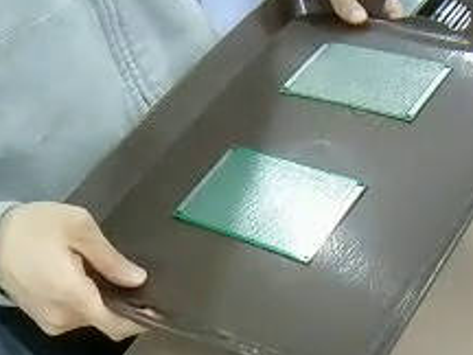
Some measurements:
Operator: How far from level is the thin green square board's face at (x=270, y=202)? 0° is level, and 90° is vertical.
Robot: 5°
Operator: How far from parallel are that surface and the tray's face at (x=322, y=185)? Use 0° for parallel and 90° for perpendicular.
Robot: 0°
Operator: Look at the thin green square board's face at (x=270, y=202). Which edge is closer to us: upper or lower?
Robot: lower
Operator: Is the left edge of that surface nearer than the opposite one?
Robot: no
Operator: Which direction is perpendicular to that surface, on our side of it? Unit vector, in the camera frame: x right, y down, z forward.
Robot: x=-0.26, y=-0.72, z=-0.64
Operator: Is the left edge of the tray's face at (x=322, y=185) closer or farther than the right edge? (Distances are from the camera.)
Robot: farther
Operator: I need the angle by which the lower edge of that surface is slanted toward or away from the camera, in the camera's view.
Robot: toward by 47°
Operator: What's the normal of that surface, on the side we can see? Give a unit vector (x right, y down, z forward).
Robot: x=-0.27, y=-0.72, z=-0.64
